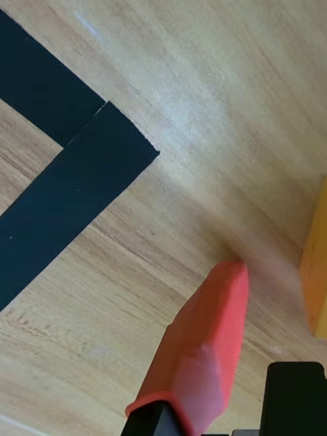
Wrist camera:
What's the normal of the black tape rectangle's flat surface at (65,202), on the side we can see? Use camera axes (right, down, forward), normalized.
[-0.18, 0.39, -0.90]
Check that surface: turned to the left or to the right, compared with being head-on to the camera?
to the left
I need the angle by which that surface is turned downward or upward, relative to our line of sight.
23 degrees downward
